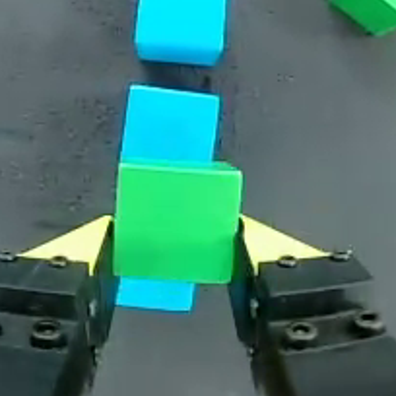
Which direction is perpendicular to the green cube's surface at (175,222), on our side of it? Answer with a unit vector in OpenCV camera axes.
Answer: (0.07, 0.08, -0.99)
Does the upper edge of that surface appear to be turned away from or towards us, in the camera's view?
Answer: Towards.
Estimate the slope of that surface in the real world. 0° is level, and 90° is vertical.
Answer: 5 degrees.
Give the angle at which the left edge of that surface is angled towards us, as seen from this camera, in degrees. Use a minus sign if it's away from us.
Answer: 1
